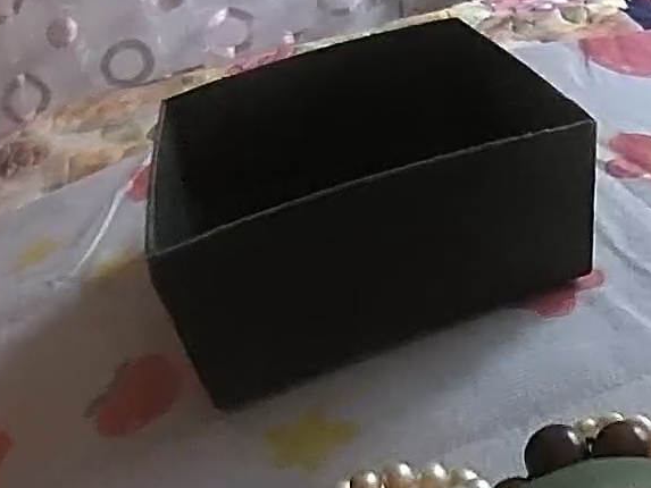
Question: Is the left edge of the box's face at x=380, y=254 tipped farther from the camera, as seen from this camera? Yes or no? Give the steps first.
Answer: Normal (right, down, forward): (0.21, 0.49, -0.85)
Result: No.

